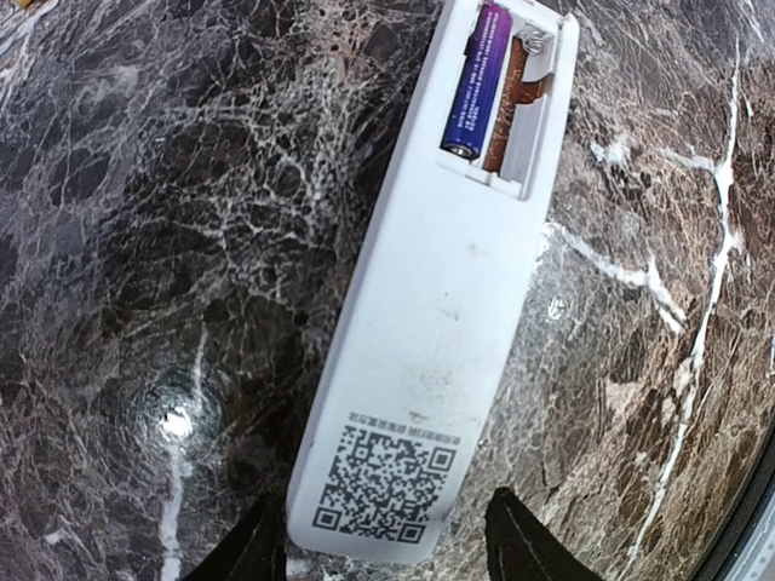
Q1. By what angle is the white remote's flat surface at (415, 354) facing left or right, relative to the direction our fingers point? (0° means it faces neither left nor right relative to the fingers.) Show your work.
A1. Normal (right, down, forward): [0.20, 0.02, -0.98]
Fingers: [-0.02, -0.40, 0.92]
Result: right by 12 deg

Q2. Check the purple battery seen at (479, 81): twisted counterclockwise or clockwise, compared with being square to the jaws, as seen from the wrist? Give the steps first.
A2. Ends: upper (499, 5); lower (458, 156)
Axis, lower to upper (right, down, forward): [0.30, -0.95, 0.05]
Fingers: [-0.02, -0.40, 0.92]
Result: clockwise

